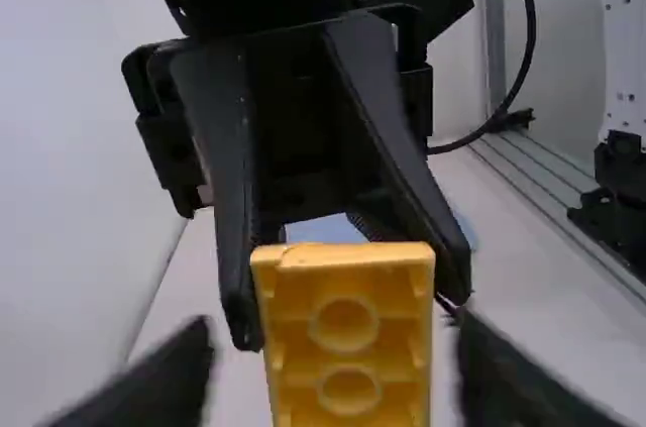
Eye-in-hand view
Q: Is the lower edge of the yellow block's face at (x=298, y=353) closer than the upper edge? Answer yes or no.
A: no
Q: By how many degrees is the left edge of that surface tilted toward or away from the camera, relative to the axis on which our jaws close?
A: 0 degrees
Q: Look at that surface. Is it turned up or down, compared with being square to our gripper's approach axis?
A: up
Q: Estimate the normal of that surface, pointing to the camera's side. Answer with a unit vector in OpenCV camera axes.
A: x=-0.02, y=0.33, z=-0.94
